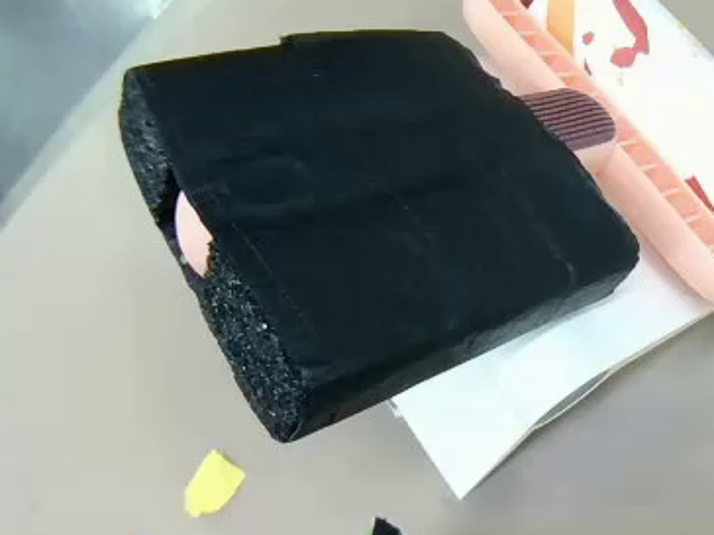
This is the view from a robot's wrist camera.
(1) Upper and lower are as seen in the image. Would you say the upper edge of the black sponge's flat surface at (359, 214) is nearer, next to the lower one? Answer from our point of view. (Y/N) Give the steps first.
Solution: Normal (right, down, forward): (0.26, -0.54, -0.80)
Result: N
